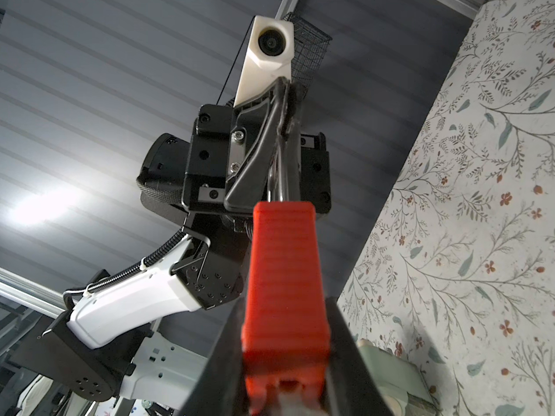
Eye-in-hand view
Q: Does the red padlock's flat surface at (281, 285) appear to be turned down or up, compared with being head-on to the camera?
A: up
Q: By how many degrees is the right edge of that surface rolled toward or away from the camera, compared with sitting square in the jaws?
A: away from the camera by 1°
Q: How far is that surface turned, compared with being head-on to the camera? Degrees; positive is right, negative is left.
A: 1
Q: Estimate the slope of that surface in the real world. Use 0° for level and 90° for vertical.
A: 69°
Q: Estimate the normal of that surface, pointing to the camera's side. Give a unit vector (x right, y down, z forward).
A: [0.00, -0.68, -0.73]
